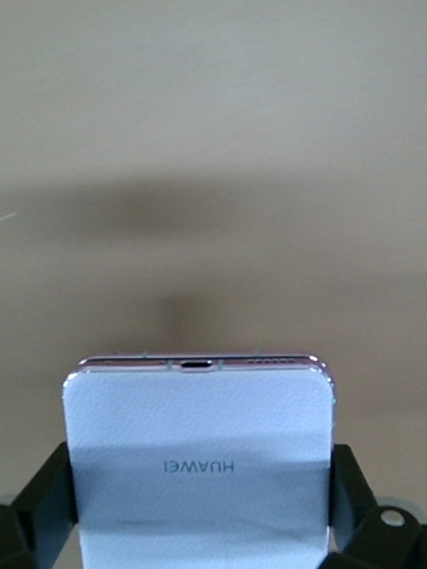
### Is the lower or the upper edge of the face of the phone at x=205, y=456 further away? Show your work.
Normal (right, down, forward): [-0.04, 0.18, -0.98]
Result: Lower.

